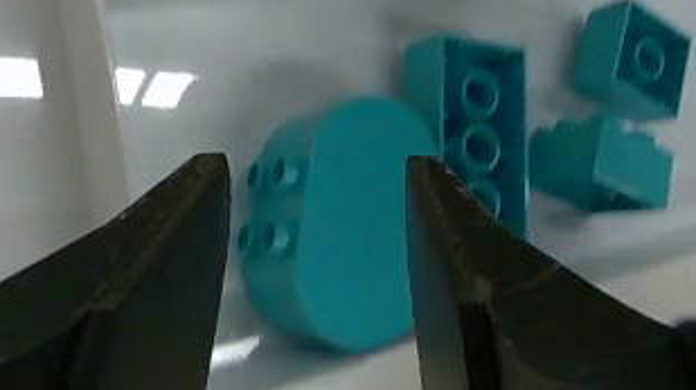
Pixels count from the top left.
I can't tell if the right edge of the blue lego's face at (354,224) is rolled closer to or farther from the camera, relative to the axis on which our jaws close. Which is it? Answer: farther
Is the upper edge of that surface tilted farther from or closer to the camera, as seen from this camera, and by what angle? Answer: 3° farther
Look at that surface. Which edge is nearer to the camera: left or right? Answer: left
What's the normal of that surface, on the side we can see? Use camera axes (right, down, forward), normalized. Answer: x=0.46, y=-0.07, z=-0.88
